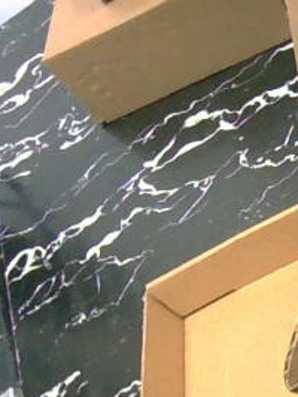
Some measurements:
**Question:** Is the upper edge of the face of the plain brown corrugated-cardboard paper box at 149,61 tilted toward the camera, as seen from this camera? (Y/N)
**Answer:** Y

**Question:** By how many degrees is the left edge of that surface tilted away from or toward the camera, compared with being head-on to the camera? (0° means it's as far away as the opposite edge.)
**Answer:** 7 degrees away.

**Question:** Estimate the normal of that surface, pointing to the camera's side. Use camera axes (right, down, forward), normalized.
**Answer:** [-0.07, 0.75, -0.66]

